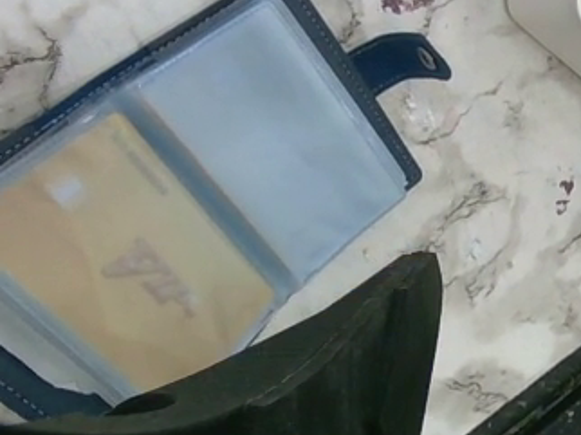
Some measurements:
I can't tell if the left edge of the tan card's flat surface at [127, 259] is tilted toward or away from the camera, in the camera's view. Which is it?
toward
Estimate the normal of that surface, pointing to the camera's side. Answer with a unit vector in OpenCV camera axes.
(0.62, -0.04, -0.79)
